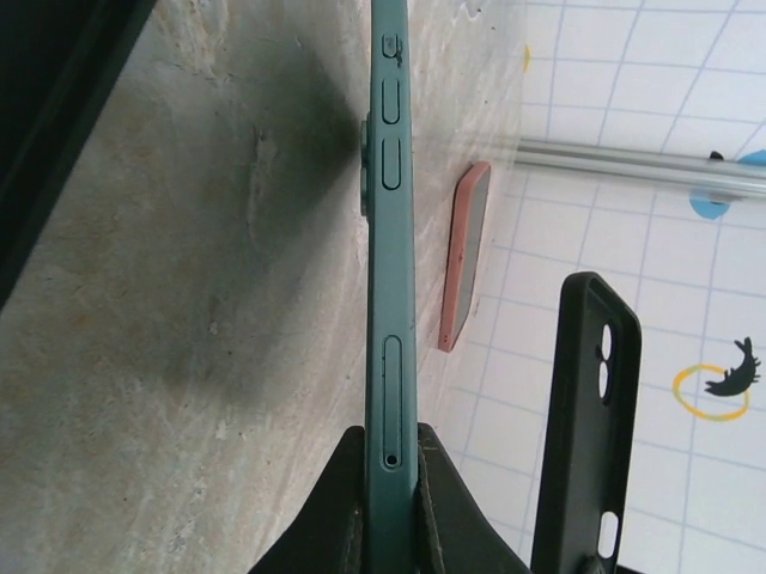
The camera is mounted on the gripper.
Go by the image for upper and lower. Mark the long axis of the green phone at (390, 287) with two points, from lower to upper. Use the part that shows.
(392, 573) and (388, 0)

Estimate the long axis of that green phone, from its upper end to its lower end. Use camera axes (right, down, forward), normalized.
x=0.00, y=0.96, z=-0.28

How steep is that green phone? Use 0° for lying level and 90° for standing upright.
17 degrees

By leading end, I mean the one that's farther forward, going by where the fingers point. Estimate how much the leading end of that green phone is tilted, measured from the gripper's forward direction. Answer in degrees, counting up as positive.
46

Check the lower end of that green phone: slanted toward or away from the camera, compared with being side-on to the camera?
Toward

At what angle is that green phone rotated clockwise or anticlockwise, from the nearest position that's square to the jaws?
0 degrees

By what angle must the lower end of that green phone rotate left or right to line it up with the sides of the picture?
0 degrees

